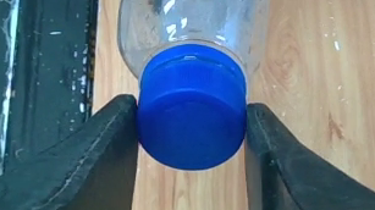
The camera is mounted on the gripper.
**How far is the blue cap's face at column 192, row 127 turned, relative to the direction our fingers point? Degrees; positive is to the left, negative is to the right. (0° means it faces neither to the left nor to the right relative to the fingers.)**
2

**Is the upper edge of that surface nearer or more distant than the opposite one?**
nearer

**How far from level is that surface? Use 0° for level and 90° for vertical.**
48 deg

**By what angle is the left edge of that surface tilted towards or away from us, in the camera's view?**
5 deg away from us

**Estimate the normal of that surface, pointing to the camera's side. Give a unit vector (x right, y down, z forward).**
x=-0.08, y=0.57, z=-0.82

